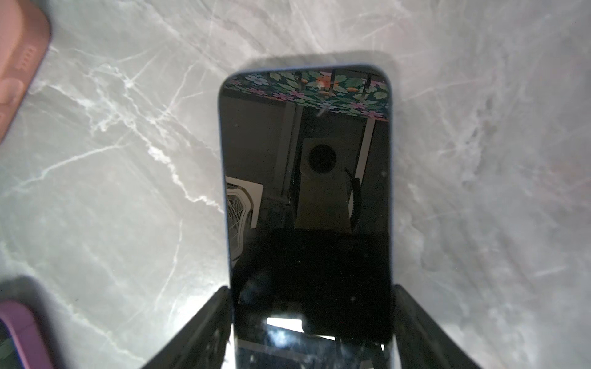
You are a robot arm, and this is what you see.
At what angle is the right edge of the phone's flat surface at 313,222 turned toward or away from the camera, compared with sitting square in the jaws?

Toward by 4 deg

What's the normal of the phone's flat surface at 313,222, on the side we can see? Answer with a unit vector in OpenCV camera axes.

(-0.12, -0.02, -0.99)

